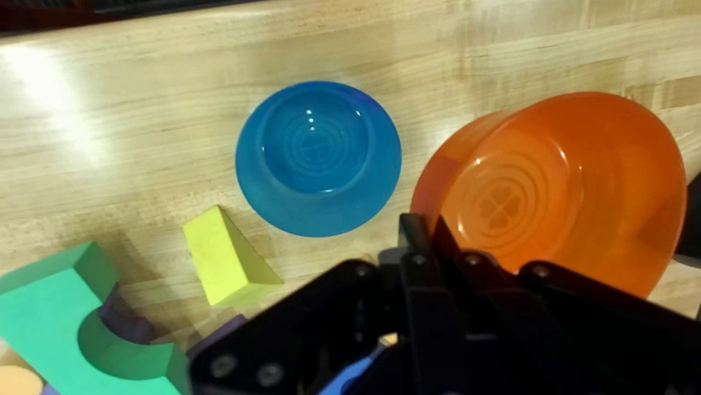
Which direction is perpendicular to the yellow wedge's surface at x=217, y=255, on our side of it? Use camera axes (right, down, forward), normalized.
[-0.24, -0.22, -0.95]
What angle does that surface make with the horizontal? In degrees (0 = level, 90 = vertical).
45°.
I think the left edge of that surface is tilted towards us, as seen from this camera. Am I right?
No.
